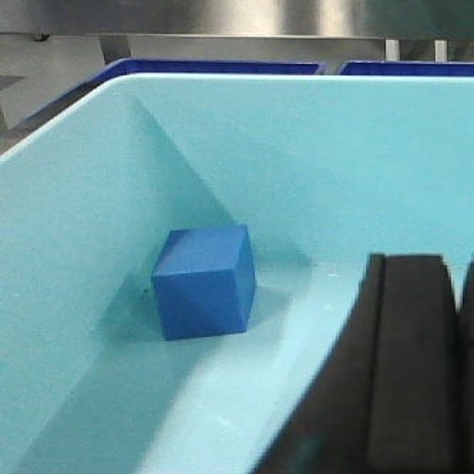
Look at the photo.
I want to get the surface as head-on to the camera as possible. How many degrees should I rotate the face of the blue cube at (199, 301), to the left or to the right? turn it to the right by 9°
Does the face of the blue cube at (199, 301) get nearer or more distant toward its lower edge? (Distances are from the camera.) more distant
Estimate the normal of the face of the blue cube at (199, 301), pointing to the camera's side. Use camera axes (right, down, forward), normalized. x=-0.09, y=0.57, z=-0.82
